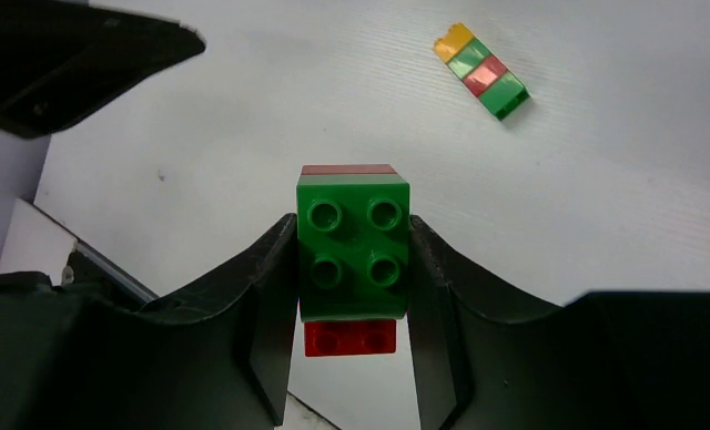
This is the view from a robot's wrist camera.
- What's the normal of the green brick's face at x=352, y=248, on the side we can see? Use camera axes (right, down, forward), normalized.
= x=0.01, y=0.17, z=-0.99
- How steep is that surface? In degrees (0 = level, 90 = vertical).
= 30°
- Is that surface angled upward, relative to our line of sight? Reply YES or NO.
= NO
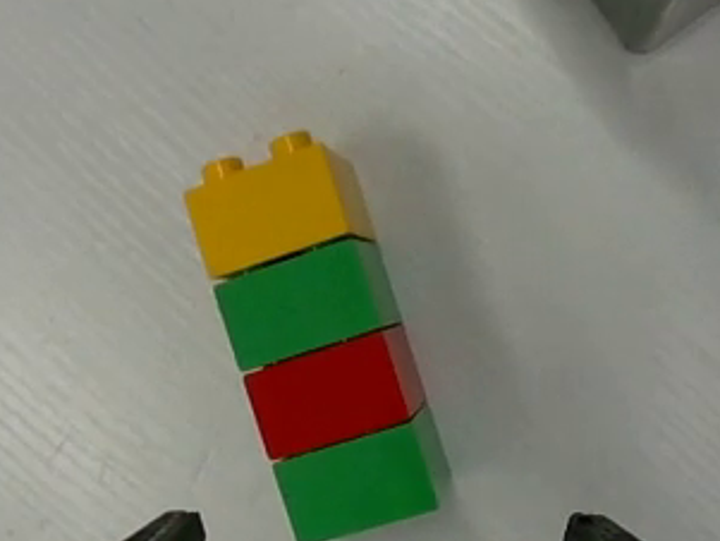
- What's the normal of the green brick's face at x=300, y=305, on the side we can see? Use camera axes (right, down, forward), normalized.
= x=-0.23, y=-0.03, z=-0.97
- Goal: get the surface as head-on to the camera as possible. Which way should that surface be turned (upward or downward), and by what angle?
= 0°
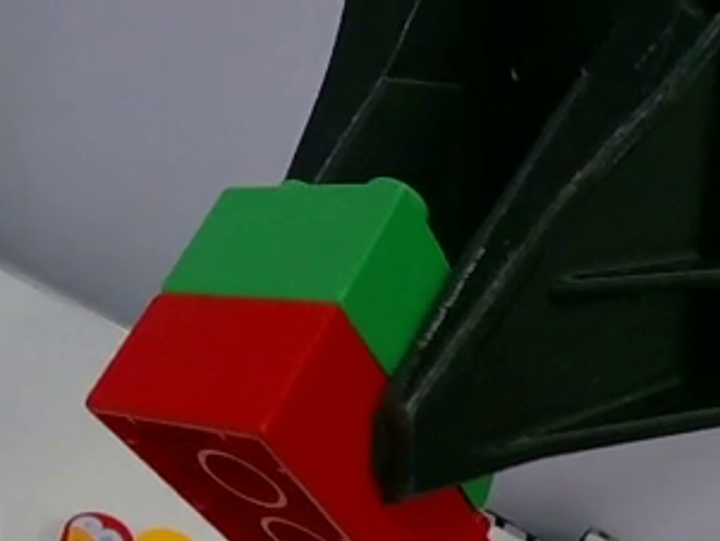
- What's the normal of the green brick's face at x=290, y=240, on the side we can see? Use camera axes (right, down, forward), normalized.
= x=-0.42, y=-0.68, z=-0.60
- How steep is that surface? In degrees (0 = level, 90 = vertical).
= 50°
